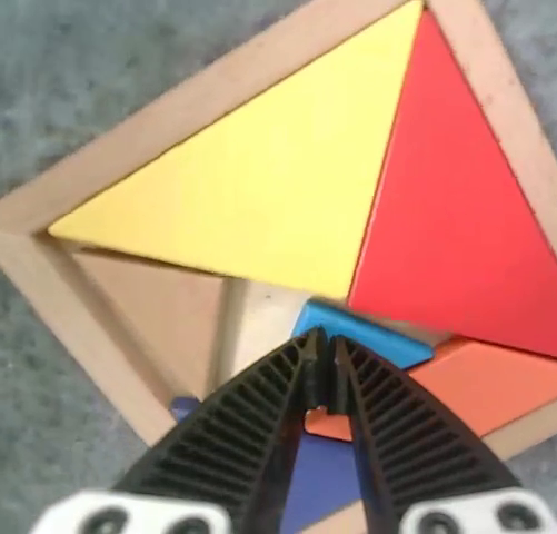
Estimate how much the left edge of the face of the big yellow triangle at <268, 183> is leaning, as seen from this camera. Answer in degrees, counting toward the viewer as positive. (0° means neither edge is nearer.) -7
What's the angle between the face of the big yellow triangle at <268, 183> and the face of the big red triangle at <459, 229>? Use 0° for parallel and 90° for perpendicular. 0°
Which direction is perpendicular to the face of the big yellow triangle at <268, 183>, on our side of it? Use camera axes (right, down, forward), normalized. (-0.10, 0.24, -0.97)
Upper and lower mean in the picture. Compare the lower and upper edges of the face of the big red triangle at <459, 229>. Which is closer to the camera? upper
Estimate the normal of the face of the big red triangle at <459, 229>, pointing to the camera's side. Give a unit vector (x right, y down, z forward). (-0.10, 0.23, -0.97)
